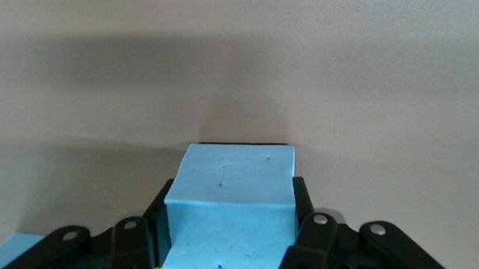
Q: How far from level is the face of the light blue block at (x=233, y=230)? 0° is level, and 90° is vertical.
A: 2°
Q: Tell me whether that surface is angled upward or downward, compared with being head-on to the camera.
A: downward
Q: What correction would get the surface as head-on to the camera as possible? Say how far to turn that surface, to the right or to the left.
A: turn it 6° to the right
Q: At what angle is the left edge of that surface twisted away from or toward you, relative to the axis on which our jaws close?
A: 2° away from me
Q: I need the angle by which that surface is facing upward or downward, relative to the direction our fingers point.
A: 7° downward
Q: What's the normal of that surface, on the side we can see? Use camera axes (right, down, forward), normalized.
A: [-0.07, 0.40, -0.91]
